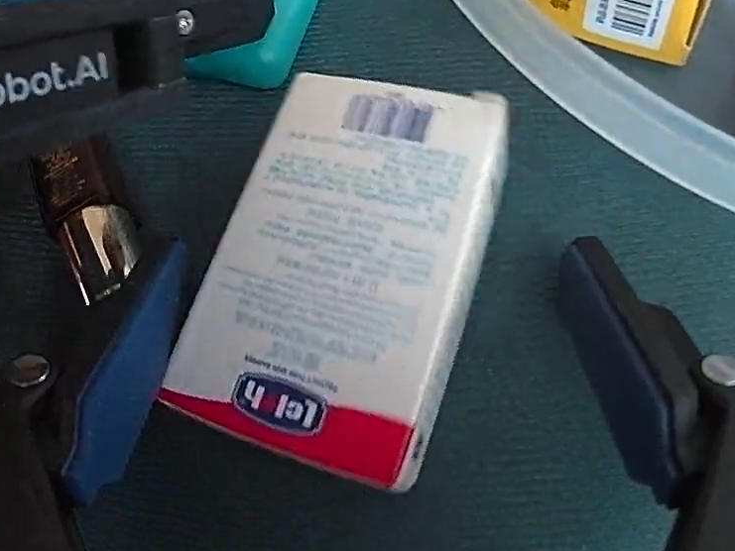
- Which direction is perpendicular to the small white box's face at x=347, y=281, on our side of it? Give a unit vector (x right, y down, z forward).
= x=-0.17, y=-0.31, z=-0.94
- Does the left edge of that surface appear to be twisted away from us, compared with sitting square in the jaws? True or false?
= True
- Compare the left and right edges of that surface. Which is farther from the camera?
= The left edge
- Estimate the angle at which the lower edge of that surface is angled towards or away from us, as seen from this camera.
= Towards us by 18 deg
